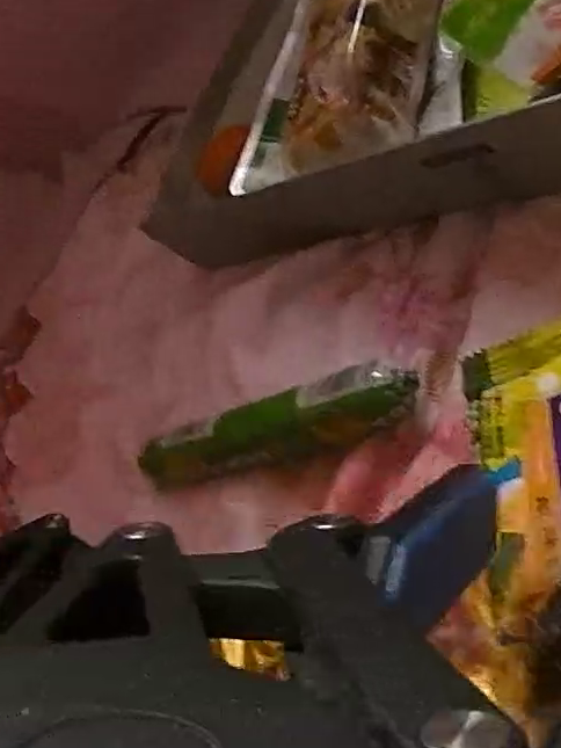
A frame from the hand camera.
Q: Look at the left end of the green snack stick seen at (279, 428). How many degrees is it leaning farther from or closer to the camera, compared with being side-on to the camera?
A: Farther by 52°
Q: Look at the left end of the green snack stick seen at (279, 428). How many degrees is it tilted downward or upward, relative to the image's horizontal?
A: Down by 17°
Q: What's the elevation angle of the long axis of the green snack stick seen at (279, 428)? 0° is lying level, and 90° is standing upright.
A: 2°
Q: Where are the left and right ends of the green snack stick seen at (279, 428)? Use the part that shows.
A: (140, 471) and (419, 384)
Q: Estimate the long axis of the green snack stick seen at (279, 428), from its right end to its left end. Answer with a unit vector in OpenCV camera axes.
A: [-0.62, 0.23, 0.75]
